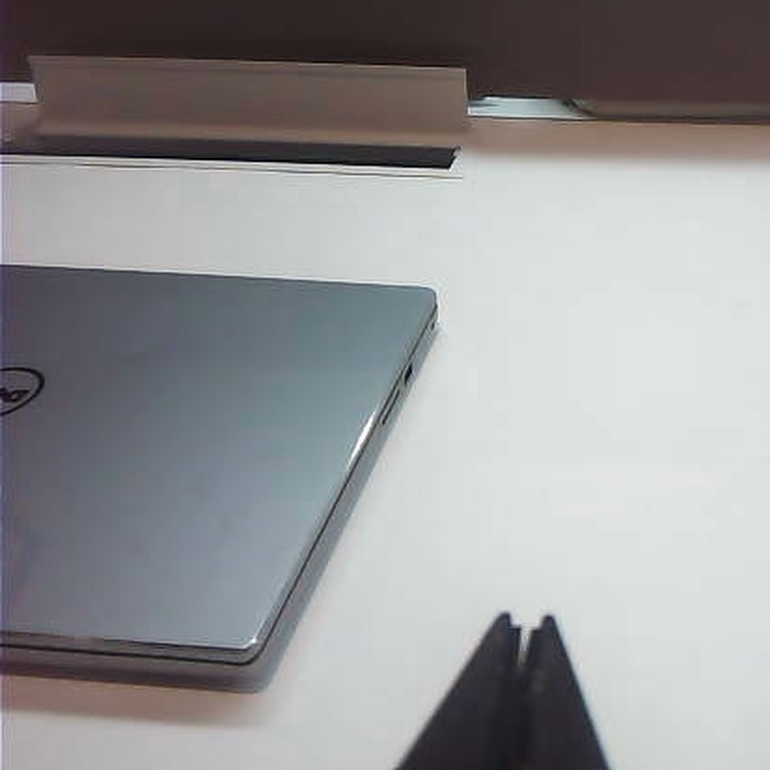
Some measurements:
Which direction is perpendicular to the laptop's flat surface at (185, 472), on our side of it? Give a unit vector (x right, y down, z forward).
[-0.12, -0.82, -0.56]

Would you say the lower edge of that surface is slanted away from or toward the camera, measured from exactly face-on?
Toward the camera

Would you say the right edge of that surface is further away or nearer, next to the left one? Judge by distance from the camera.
Nearer

